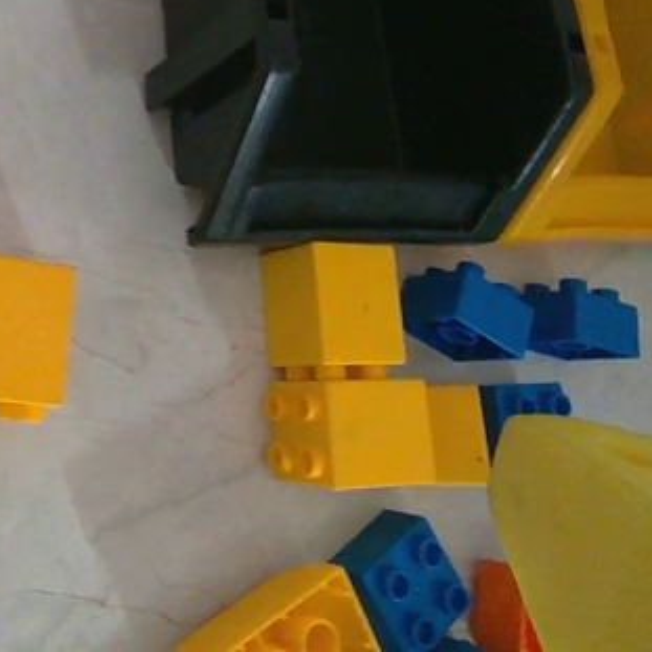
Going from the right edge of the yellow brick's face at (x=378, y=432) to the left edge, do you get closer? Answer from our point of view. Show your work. Normal (right, down, forward): x=0.58, y=-0.08, z=-0.81
Result: yes
